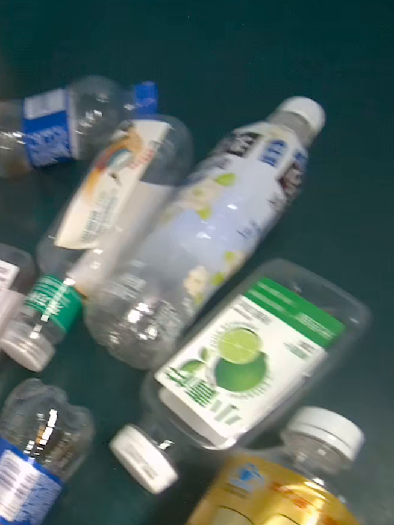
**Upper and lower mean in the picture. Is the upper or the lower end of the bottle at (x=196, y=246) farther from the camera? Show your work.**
Ends: upper (x=313, y=101); lower (x=110, y=353)
Axis, lower to upper (right, down, forward): [0.52, -0.69, 0.49]
Result: The upper end.

